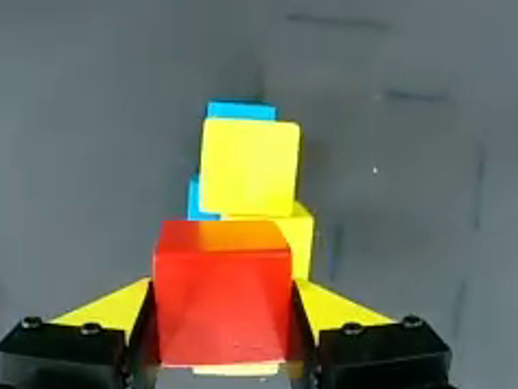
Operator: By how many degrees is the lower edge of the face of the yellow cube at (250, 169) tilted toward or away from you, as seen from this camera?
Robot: away from me by 7°
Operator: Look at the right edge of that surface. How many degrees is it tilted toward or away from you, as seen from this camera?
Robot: away from me by 3°
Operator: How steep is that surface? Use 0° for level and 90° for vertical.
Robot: 0°
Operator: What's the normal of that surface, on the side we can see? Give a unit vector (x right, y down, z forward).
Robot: (0.07, 0.18, -0.98)
